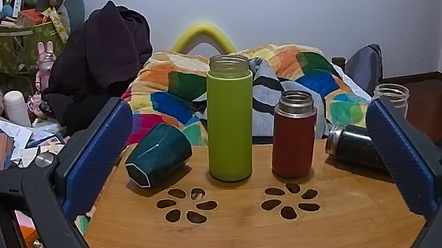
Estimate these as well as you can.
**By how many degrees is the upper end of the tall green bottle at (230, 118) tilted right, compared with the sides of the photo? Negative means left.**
-1

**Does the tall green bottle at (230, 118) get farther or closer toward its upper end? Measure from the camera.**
closer

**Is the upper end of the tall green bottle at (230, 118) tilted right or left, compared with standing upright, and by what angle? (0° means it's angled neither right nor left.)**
0°

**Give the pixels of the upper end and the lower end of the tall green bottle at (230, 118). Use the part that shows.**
(229, 55) and (231, 181)

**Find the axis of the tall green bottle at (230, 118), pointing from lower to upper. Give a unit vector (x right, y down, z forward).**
(-0.02, -0.90, -0.44)

